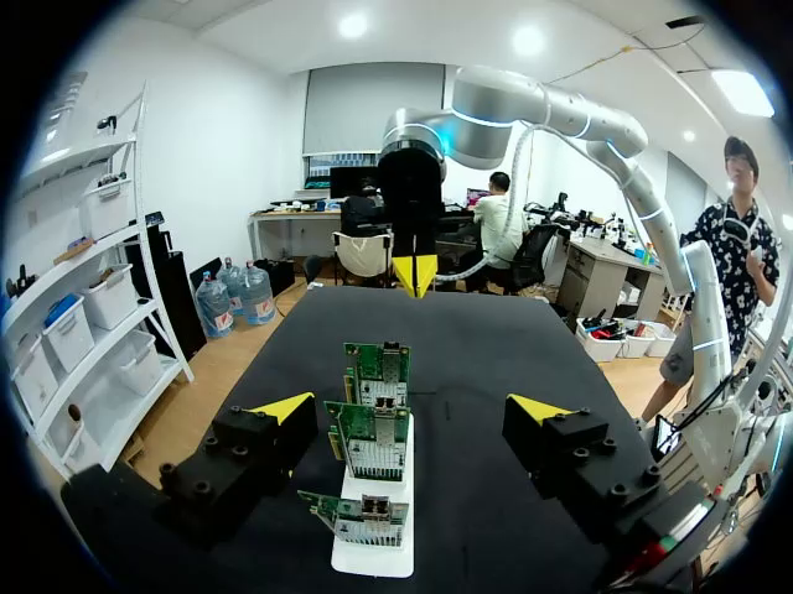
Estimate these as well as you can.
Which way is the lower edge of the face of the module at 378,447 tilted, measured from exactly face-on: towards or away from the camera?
Away.
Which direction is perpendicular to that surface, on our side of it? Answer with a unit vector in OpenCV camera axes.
[-0.02, 0.40, -0.91]
